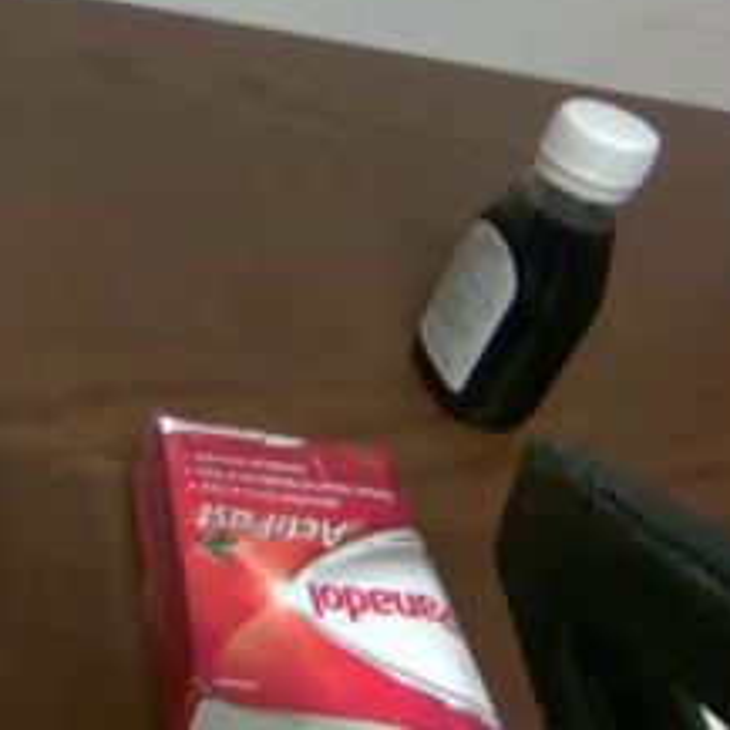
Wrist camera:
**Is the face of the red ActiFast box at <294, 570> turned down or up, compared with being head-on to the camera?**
up

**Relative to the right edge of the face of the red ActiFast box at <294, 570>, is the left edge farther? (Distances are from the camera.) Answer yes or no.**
no

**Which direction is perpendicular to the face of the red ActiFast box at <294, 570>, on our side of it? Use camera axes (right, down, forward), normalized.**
x=0.35, y=-0.71, z=-0.61

